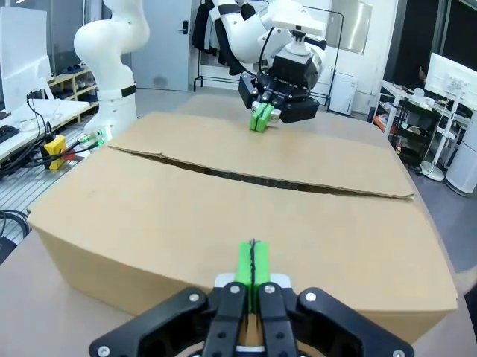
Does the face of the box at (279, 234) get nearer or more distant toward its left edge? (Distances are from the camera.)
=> nearer
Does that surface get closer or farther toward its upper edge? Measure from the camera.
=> farther
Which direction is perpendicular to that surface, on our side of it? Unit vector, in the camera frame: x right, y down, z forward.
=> x=0.07, y=-0.86, z=-0.50
